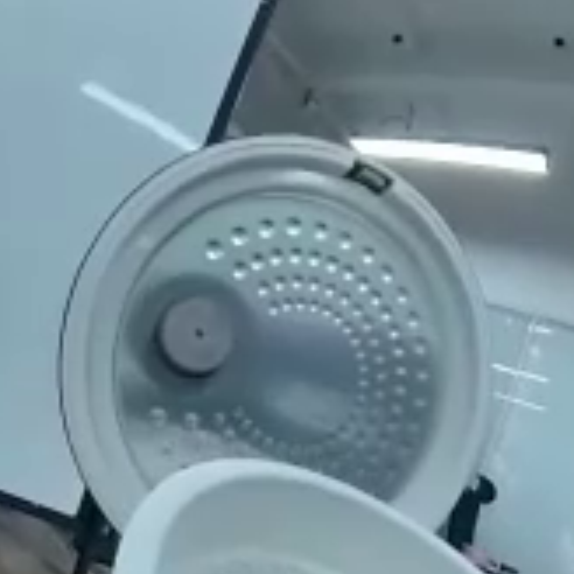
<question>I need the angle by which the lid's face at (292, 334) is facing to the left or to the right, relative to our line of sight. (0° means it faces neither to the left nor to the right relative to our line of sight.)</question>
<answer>To the right by 26°.</answer>
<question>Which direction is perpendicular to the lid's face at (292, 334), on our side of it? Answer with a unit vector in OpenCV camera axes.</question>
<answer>[0.43, -0.13, -0.89]</answer>
